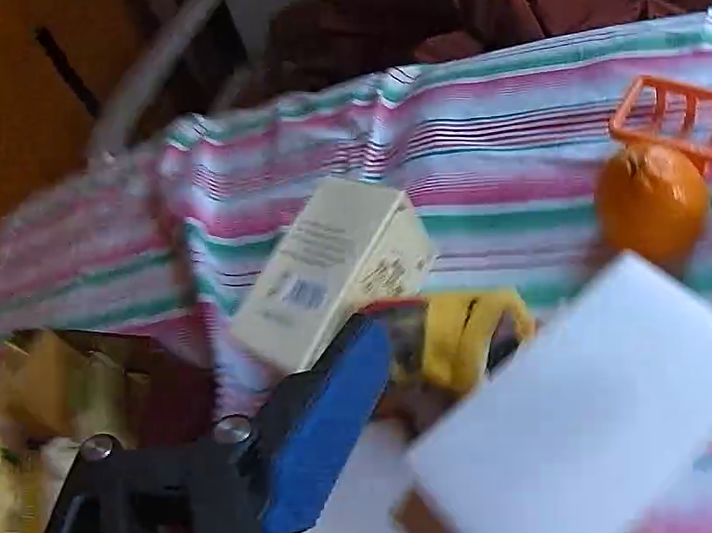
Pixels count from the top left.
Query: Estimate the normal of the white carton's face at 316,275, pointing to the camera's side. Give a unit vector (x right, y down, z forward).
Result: x=-0.44, y=-0.54, z=-0.72
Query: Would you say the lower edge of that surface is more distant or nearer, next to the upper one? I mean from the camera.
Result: nearer
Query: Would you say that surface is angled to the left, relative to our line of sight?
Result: yes
